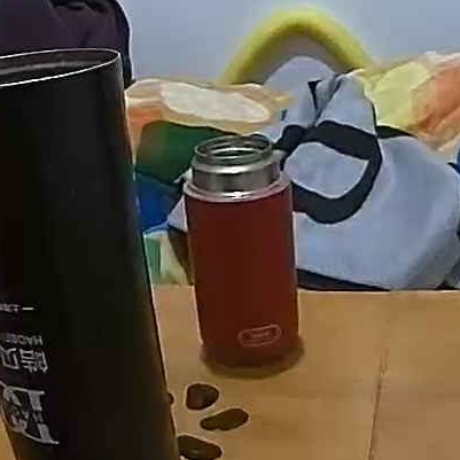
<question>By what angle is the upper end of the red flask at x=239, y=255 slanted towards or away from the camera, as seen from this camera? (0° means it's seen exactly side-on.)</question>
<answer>Towards by 21°</answer>
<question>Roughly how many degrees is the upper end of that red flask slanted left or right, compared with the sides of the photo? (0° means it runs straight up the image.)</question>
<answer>Left by 5°</answer>
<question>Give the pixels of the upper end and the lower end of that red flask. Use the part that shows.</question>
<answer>x=229, y=136 and x=249, y=374</answer>
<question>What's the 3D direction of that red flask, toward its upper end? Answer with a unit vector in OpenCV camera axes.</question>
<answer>(-0.08, -0.95, -0.32)</answer>
